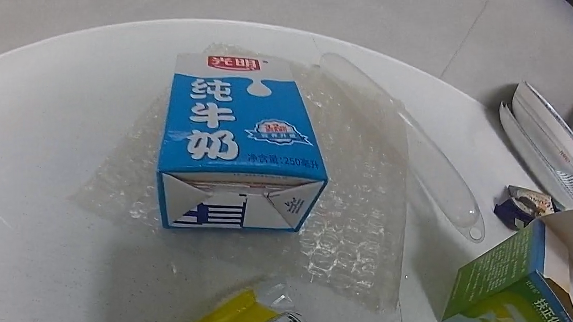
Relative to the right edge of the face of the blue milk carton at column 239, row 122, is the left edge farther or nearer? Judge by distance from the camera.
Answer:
nearer
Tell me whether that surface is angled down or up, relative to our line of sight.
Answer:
up
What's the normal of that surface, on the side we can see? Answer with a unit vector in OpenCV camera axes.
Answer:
(0.24, -0.71, -0.66)
